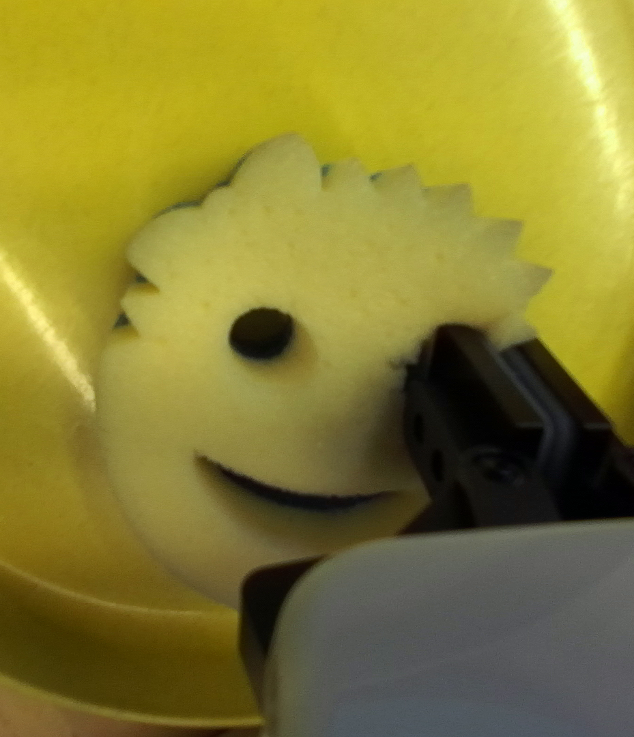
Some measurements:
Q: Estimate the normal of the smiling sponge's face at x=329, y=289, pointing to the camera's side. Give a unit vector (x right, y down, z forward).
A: x=0.07, y=0.32, z=-0.94
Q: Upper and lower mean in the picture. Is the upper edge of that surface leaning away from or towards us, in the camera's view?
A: towards
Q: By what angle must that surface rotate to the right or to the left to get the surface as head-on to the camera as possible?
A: turn it left by 5°
